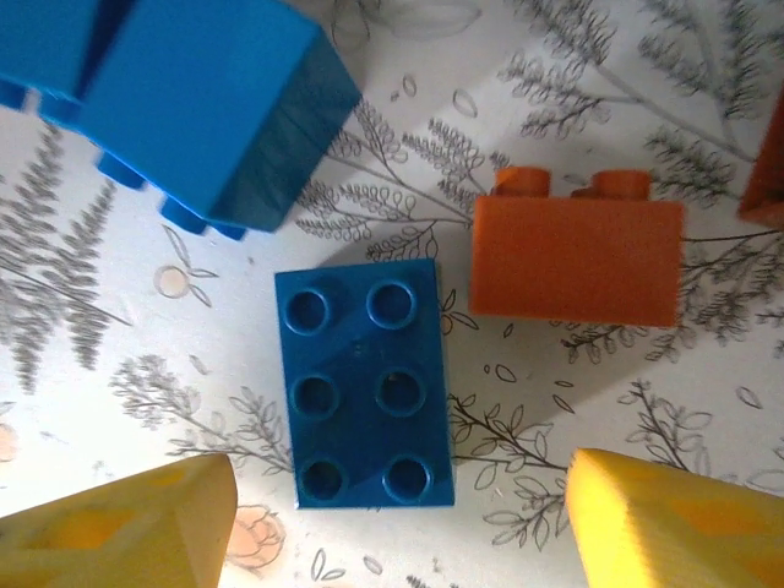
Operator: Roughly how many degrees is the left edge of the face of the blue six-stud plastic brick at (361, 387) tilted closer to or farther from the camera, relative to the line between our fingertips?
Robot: farther by 6°
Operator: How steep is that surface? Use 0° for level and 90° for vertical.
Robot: 2°
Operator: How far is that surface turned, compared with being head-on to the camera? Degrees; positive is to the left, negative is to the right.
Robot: 11
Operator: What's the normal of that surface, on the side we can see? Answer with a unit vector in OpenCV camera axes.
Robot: [-0.12, 0.01, -0.99]
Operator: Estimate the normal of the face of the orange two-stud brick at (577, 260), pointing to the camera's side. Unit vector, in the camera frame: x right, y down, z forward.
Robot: [-0.16, 0.01, -0.99]
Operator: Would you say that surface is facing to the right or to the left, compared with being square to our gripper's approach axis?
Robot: left
